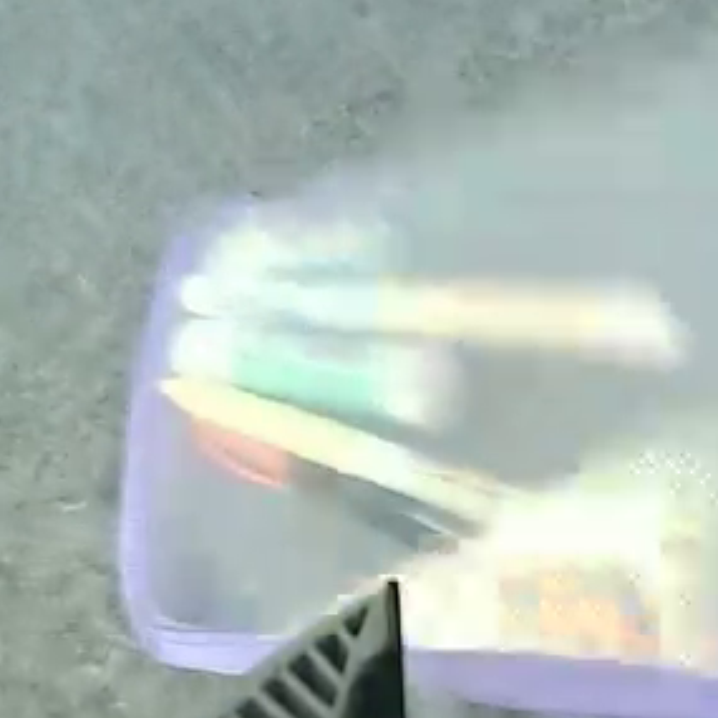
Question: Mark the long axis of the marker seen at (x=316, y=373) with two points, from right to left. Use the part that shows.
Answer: (x=455, y=398) and (x=170, y=346)

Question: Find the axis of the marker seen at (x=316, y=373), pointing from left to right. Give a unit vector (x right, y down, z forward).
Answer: [0.94, 0.16, -0.30]

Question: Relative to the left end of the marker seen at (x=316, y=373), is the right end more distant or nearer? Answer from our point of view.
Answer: nearer

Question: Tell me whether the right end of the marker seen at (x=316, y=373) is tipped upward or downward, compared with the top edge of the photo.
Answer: down

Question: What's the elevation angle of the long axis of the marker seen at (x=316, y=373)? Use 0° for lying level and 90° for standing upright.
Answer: 0 degrees

